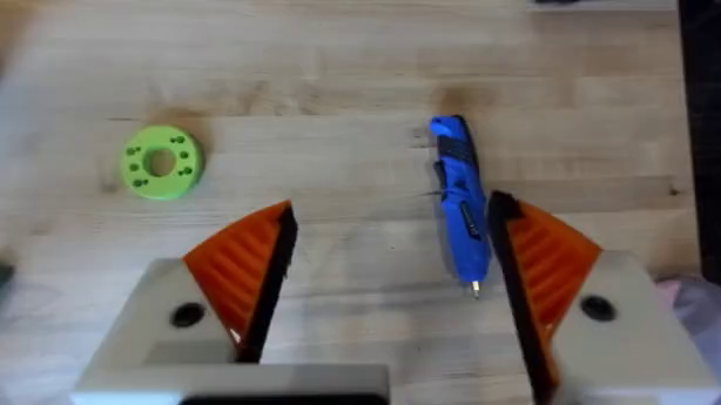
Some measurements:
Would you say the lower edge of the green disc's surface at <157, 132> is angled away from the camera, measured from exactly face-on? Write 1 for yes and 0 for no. 0
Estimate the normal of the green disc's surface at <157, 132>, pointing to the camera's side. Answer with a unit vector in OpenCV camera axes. x=0.05, y=-0.14, z=-0.99
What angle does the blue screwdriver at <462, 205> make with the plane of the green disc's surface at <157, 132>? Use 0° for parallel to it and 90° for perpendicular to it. 5 degrees
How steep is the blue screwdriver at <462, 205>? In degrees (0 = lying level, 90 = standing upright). 3 degrees
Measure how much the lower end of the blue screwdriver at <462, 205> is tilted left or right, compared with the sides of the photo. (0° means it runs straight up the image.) 7 degrees right
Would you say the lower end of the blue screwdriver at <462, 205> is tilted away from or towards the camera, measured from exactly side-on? towards
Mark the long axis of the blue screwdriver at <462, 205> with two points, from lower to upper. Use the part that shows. <473, 299> and <452, 113>
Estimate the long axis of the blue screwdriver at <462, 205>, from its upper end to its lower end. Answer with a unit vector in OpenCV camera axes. x=0.06, y=0.97, z=-0.22
